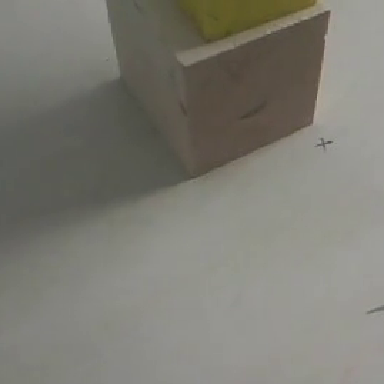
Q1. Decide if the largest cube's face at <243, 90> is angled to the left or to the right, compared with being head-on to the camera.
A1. right

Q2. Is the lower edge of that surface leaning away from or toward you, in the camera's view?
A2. away

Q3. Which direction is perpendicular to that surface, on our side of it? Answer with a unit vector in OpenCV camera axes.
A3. [0.48, 0.71, -0.51]

